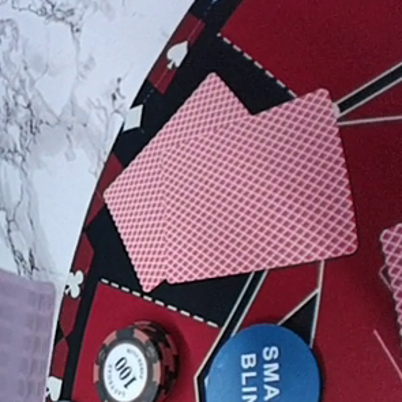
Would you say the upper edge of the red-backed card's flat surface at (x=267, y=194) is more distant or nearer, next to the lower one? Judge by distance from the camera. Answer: more distant
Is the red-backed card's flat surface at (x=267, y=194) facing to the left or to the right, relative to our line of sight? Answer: left
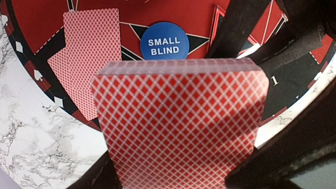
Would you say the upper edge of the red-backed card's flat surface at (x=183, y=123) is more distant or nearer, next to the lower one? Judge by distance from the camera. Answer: nearer
